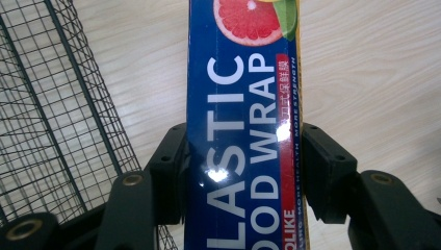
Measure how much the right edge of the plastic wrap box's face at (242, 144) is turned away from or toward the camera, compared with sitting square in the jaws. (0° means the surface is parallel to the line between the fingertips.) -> 6° toward.
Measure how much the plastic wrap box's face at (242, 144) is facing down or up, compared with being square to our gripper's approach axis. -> 26° up.
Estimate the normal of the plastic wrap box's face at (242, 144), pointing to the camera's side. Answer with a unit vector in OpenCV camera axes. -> (-0.11, -0.15, -0.98)
